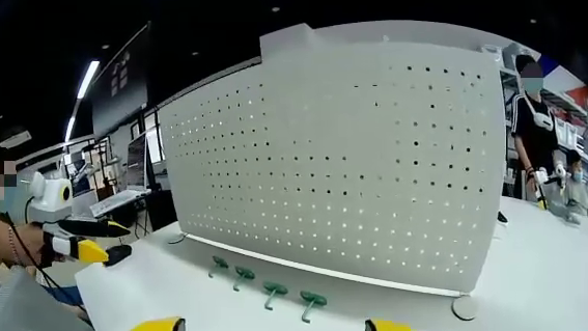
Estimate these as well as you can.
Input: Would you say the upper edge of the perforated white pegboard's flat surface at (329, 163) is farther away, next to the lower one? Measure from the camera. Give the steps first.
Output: Normal (right, down, forward): x=-0.46, y=0.16, z=-0.88
Result: no
